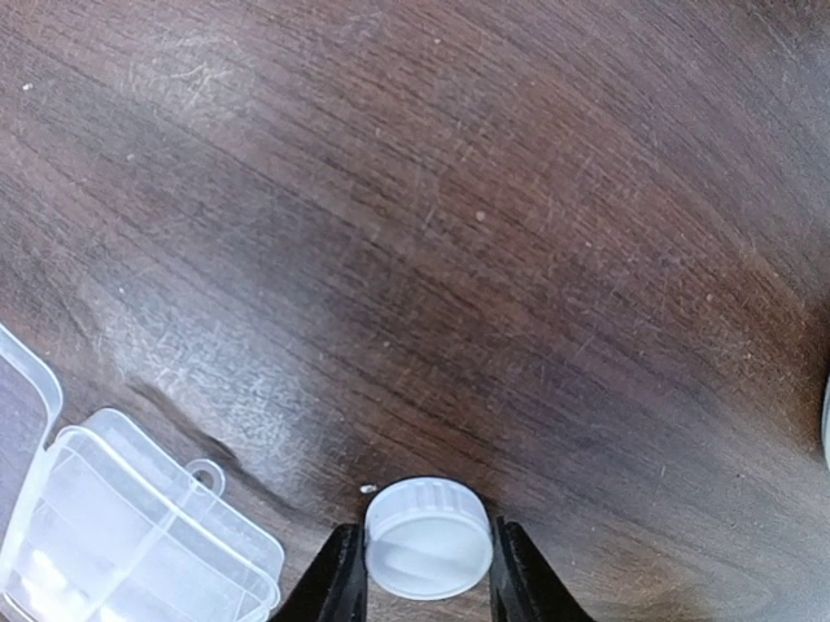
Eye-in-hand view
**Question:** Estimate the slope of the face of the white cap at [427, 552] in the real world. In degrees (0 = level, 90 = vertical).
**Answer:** 4 deg

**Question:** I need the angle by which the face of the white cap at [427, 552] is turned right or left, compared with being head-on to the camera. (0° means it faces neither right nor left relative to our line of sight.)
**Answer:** 4 deg right

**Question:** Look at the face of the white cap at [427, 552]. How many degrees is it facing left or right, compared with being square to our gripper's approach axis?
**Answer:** 3 deg right

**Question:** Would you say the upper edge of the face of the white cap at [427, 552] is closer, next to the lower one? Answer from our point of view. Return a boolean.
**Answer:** true

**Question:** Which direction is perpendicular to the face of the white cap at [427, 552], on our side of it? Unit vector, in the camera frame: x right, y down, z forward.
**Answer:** (0.02, 0.16, -0.99)

